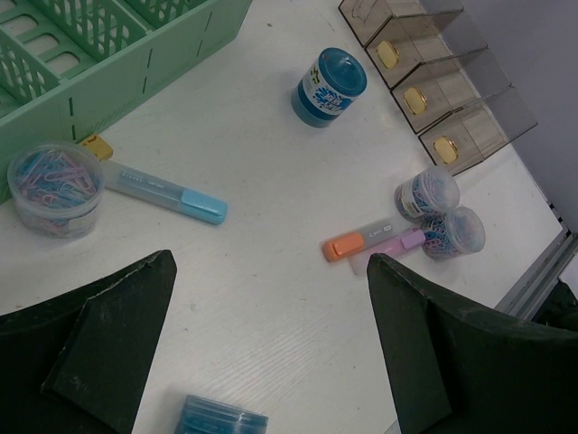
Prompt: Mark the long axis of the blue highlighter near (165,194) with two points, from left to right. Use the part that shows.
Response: (98,170) and (225,216)

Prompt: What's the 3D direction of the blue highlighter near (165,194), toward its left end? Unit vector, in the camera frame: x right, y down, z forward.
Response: x=-0.90, y=-0.34, z=-0.29

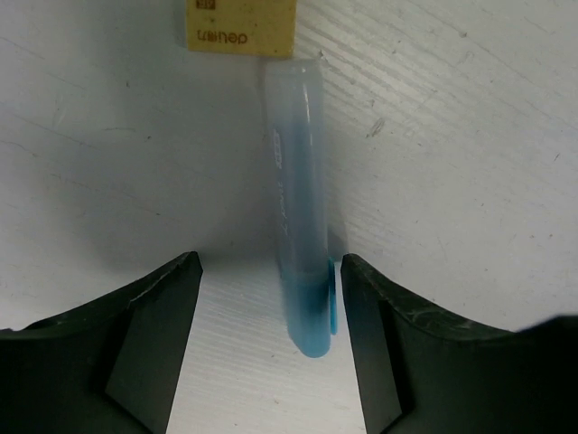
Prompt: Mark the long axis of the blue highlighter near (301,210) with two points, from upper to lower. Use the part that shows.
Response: (290,60) and (312,357)

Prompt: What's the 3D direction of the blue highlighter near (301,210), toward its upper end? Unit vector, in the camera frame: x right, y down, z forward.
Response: x=-0.08, y=-0.95, z=-0.31

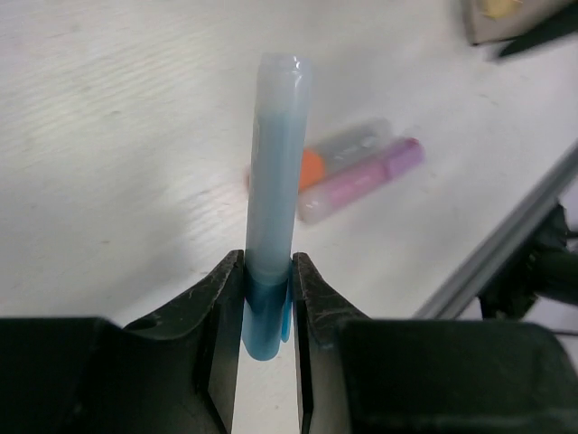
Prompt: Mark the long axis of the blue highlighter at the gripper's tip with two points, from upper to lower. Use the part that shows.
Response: (284,54) and (263,360)

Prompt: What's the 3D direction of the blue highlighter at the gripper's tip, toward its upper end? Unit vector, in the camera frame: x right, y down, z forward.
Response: x=0.08, y=-0.93, z=-0.37

